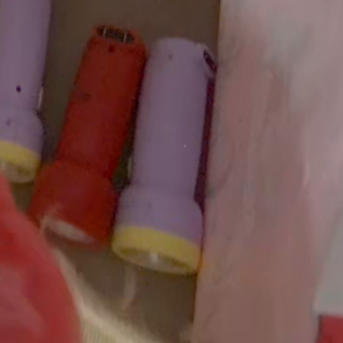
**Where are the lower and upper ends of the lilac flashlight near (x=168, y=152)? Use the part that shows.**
(x=153, y=269) and (x=183, y=39)

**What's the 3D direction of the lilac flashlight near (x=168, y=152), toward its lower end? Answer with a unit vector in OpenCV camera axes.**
(-0.16, 0.94, -0.32)

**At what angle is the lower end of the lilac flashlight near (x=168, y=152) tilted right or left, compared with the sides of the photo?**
7 deg left

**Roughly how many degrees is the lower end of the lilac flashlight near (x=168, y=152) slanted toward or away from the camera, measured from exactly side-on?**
20 deg toward

